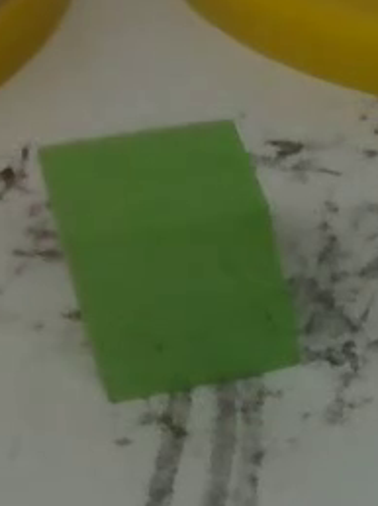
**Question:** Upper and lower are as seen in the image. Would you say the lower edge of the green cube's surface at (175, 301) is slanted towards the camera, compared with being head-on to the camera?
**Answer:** no

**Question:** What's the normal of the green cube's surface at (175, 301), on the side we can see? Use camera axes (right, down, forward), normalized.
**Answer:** (0.09, 0.46, -0.88)

